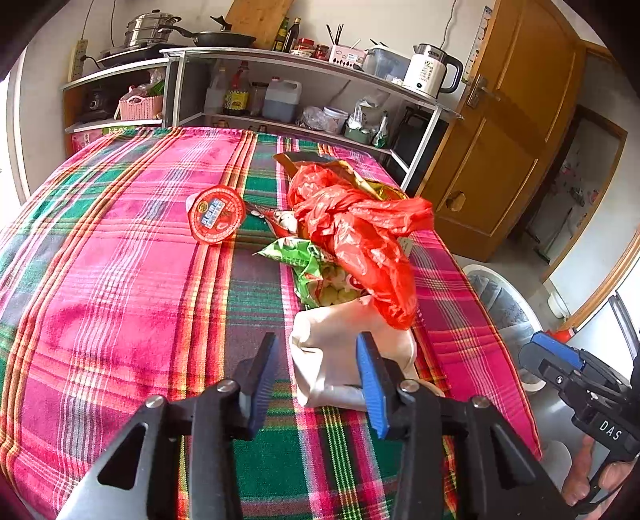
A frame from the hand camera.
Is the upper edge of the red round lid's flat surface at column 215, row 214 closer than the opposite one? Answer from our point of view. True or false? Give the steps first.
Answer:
Normal (right, down, forward): (0.68, 0.37, -0.63)
Result: true
